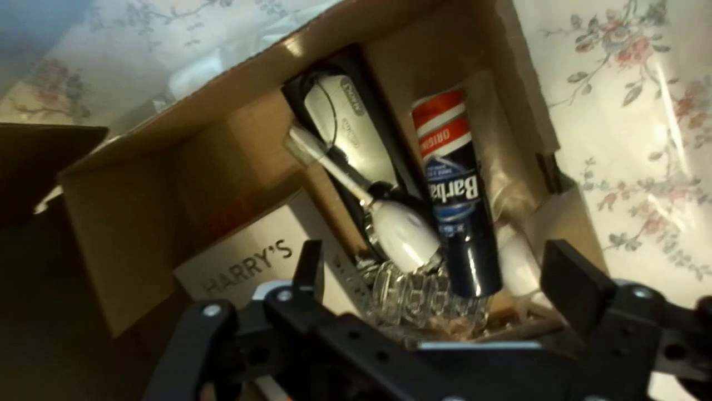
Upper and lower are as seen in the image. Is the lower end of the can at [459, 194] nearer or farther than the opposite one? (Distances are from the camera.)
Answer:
farther
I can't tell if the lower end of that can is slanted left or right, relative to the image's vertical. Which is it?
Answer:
right
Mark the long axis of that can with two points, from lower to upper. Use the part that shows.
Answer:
[481, 297] and [437, 93]
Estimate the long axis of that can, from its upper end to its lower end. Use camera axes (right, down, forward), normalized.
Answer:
[0.24, 0.96, 0.12]
